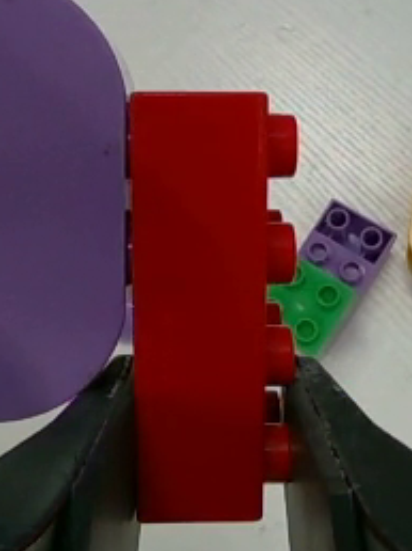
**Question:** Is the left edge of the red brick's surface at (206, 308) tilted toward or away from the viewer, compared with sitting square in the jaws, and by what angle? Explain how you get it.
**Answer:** Normal (right, down, forward): (0.05, 0.18, -0.98)
Line between the fingertips: (1.00, -0.01, -0.03)
Result: toward the viewer by 4 degrees

